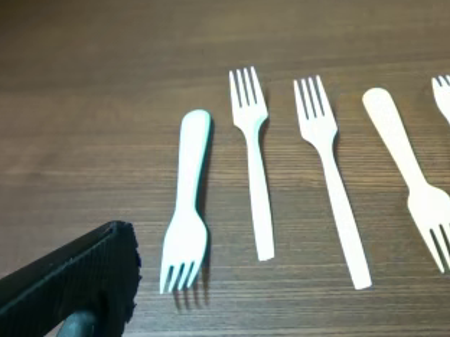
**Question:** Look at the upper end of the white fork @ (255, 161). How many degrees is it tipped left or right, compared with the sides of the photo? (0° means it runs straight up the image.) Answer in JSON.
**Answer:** {"direction": "left", "degrees": 7}

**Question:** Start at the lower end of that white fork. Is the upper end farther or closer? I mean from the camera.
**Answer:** Farther.

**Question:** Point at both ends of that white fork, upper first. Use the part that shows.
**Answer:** (244, 68) and (266, 259)

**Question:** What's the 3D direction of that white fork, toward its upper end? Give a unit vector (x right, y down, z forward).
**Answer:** x=-0.05, y=-0.73, z=0.69

